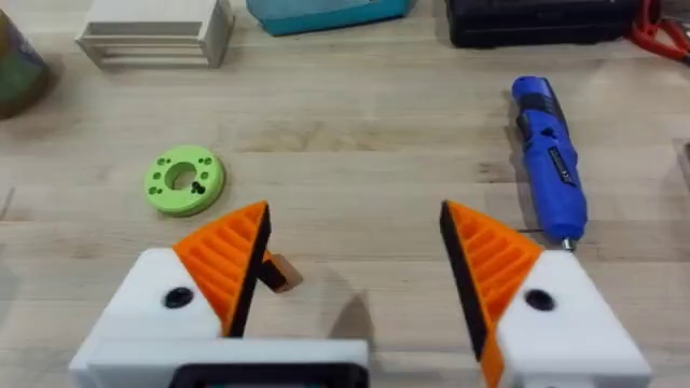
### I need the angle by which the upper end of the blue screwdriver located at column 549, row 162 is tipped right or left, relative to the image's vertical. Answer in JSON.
{"direction": "left", "degrees": 12}

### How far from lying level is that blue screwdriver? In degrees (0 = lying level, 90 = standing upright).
1°

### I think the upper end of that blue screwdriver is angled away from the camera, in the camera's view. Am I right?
Yes

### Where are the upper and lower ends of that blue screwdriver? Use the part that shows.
column 530, row 74 and column 568, row 251

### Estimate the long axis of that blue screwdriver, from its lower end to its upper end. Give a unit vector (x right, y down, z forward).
(0.06, -0.89, 0.45)

